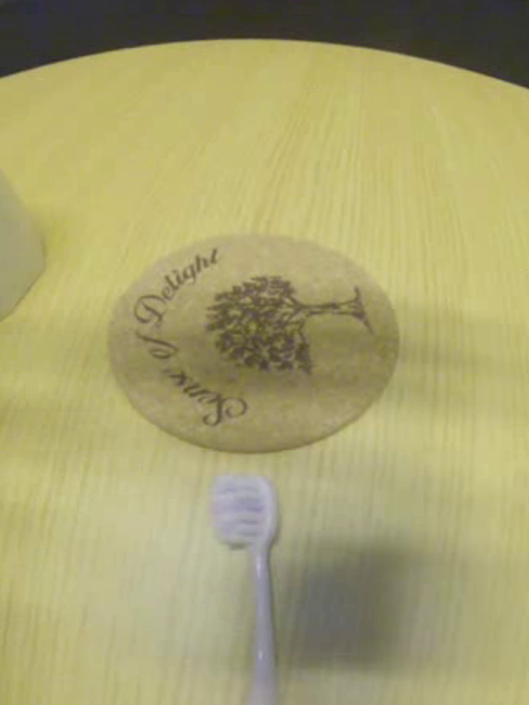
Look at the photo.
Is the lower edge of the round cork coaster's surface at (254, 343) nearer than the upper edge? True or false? true
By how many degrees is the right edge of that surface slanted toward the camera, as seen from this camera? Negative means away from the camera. 2
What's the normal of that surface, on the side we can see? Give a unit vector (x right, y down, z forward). (-0.01, -0.52, -0.85)
